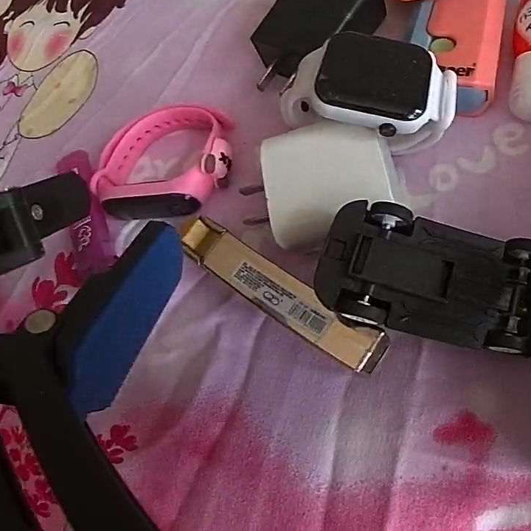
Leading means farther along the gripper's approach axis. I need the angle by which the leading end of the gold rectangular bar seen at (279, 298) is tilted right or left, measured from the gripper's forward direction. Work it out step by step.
Ends: left (187, 223); right (378, 364)
Axis, right to left (right, down, forward): (-0.70, -0.53, 0.48)
Fingers: (0.20, -0.59, 0.78)
Result: left by 56 degrees
